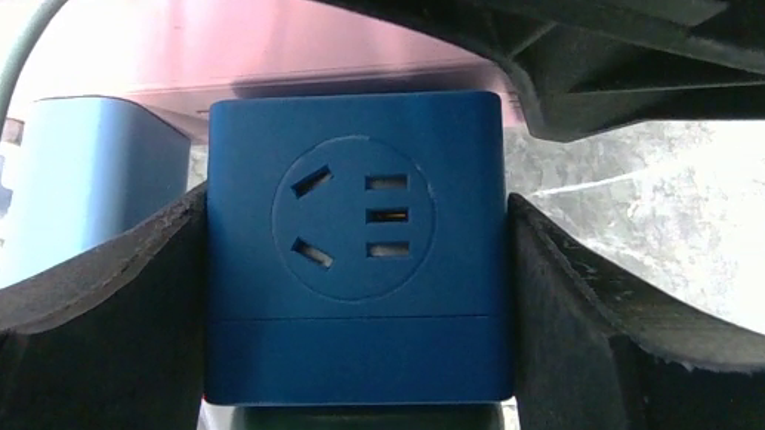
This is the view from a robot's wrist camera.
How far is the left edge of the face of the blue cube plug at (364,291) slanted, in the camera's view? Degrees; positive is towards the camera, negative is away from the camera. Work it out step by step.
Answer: Normal (right, down, forward): x=-0.07, y=-0.02, z=-1.00
Result: -6
